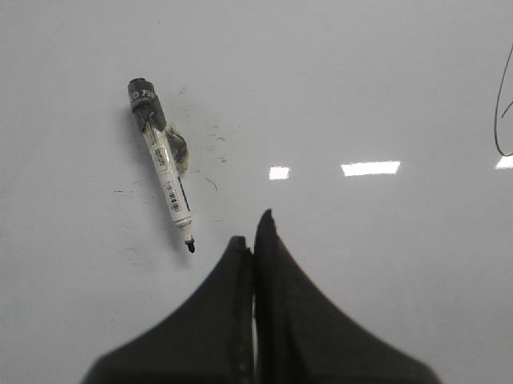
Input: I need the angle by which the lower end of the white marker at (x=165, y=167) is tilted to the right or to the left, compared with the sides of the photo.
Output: To the right by 17 deg.
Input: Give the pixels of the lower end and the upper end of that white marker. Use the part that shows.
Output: (x=192, y=252) and (x=138, y=78)
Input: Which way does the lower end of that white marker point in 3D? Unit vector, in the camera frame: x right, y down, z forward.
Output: (0.29, 0.95, 0.04)
